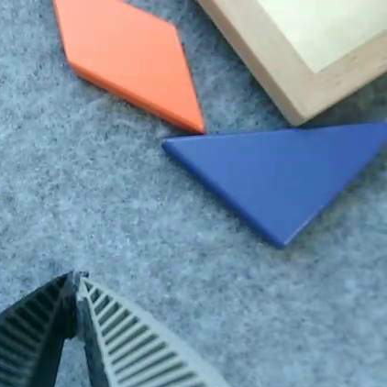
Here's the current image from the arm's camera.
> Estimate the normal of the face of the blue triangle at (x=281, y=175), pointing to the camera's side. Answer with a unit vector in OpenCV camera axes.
[0.05, -0.14, -0.99]
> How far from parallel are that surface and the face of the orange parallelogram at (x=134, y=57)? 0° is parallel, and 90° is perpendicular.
1 degree.
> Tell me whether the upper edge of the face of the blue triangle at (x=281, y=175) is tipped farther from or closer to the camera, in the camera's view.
Farther.
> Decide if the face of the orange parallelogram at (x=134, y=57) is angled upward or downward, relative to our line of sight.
Up.
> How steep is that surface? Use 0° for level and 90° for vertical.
1 degree.
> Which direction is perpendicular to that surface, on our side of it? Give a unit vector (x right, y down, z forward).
[0.06, -0.12, -0.99]
